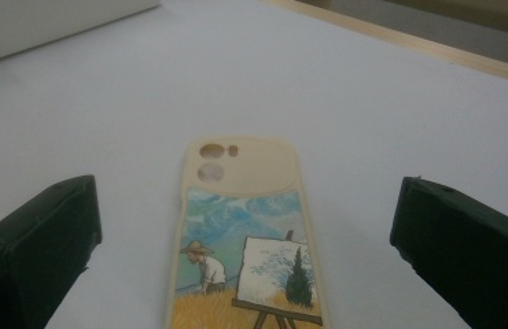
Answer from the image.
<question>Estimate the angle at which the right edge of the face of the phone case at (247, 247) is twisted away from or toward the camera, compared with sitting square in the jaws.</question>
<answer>0°</answer>
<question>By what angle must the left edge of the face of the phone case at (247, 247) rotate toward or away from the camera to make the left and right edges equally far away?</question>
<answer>Turn it 6° away from the camera</answer>
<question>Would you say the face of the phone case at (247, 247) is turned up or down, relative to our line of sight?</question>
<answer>Up</answer>
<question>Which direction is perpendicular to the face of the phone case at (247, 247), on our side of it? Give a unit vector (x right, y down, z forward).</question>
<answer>[0.09, -0.71, -0.70]</answer>
